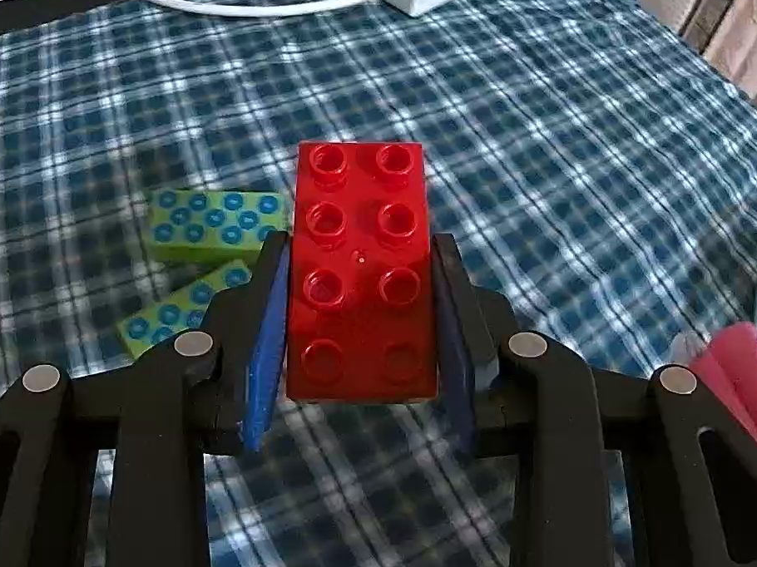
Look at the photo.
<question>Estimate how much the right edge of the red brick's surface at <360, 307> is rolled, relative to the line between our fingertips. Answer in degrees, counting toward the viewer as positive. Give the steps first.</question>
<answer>Normal (right, down, forward): (0.07, -0.23, -0.97)
Line between the fingertips: (1.00, 0.00, 0.05)
Result: -1</answer>
